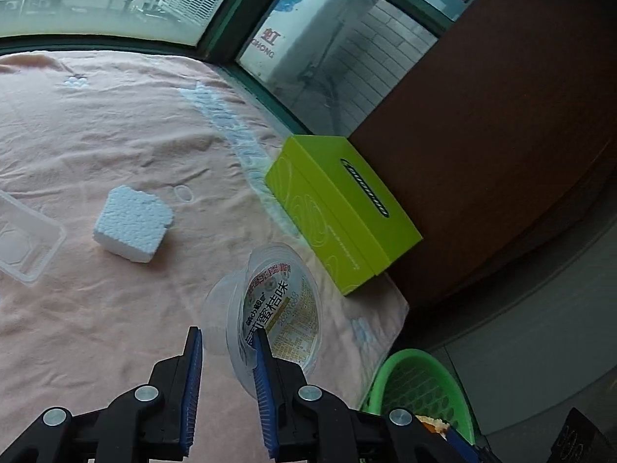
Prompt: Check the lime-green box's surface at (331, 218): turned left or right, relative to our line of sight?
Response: Left.

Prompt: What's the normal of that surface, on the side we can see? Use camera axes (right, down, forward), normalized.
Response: x=-0.61, y=0.20, z=-0.77

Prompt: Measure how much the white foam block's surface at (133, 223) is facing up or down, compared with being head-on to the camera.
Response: 36° up.

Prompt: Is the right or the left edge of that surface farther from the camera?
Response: Right.

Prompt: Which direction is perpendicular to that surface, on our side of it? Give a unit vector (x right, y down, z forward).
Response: x=0.61, y=-0.55, z=-0.57

